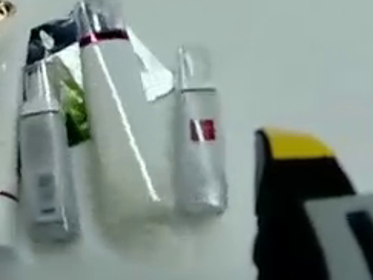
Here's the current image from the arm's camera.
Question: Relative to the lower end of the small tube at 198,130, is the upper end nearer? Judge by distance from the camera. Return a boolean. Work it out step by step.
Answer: Ends: upper 192,45; lower 200,215
Axis, lower to upper (right, down, forward): [-0.03, -0.90, 0.44]
Result: False

